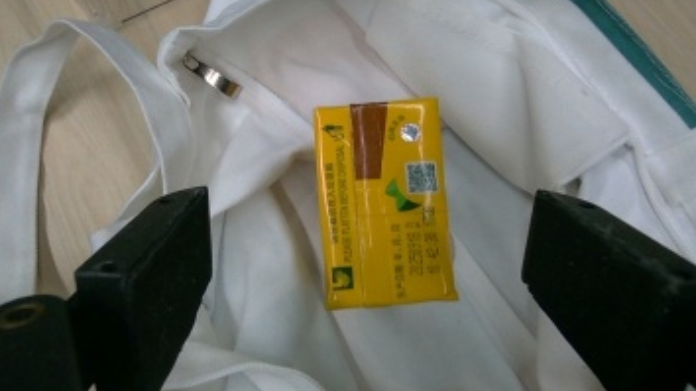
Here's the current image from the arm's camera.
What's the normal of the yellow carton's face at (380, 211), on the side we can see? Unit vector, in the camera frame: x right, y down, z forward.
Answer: [0.02, -0.10, -0.99]
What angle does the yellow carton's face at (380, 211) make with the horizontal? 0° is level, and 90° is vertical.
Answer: 6°
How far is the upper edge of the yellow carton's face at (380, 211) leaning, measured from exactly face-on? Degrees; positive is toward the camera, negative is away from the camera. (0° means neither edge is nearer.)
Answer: -4
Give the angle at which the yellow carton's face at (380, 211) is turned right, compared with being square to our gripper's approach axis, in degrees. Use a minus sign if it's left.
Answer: -2
